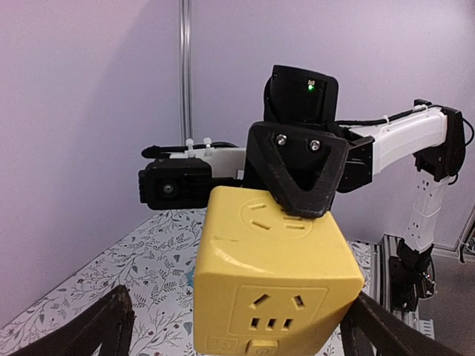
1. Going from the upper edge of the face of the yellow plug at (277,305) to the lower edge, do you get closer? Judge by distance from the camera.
Nope.
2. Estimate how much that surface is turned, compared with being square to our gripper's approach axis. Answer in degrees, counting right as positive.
-1
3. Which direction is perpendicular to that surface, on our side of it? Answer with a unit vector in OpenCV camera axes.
[-0.01, 0.37, -0.93]
